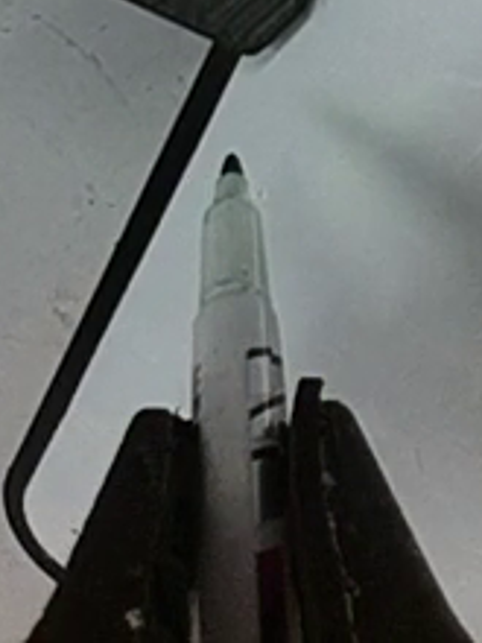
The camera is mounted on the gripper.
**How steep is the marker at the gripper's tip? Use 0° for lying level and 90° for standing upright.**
34°

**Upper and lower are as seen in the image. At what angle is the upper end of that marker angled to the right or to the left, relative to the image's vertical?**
to the left by 2°

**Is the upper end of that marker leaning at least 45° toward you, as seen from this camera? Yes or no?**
no

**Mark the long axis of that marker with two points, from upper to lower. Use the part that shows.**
x=231, y=156 and x=251, y=642

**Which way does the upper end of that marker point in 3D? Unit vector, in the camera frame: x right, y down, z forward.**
[-0.03, -0.58, 0.82]

